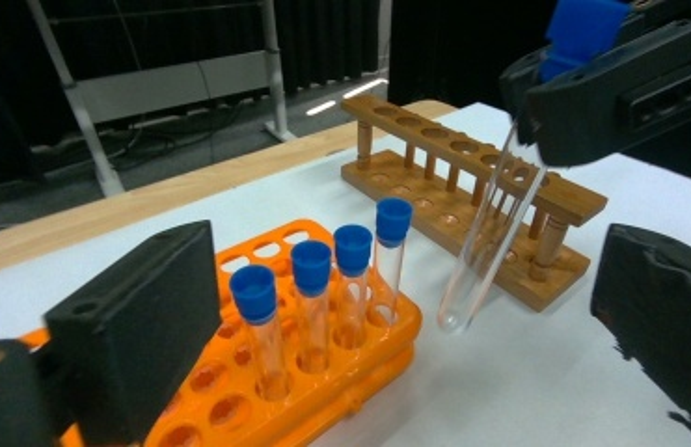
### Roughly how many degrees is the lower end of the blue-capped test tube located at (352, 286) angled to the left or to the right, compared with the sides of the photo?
to the left by 2°

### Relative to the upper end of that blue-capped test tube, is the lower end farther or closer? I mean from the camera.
farther

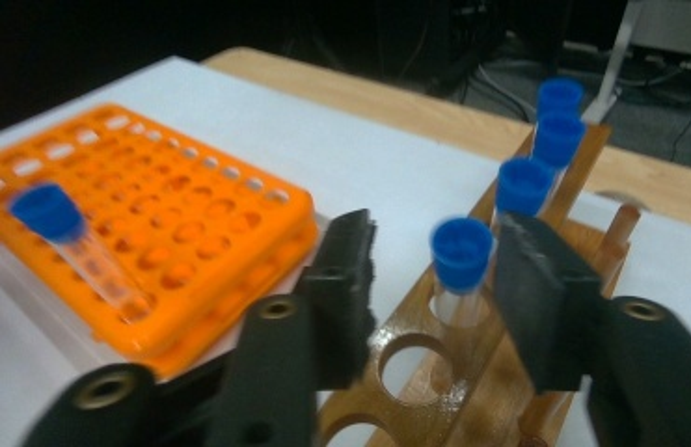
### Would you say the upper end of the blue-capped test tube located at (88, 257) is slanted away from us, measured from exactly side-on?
no

